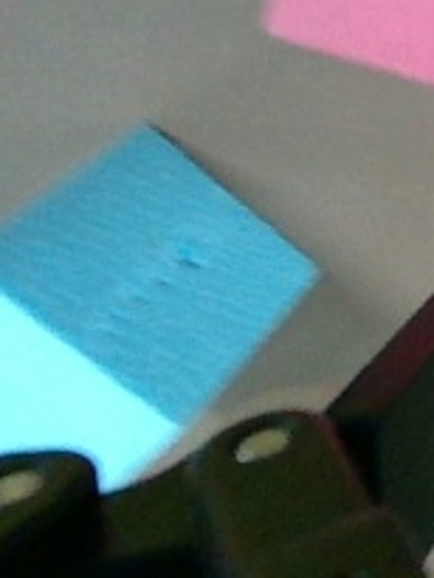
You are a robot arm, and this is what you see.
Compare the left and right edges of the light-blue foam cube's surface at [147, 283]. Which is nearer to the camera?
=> The left edge
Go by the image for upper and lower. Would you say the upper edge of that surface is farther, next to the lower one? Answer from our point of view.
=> Yes
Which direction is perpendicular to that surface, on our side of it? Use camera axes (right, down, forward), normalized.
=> (0.47, -0.51, -0.72)
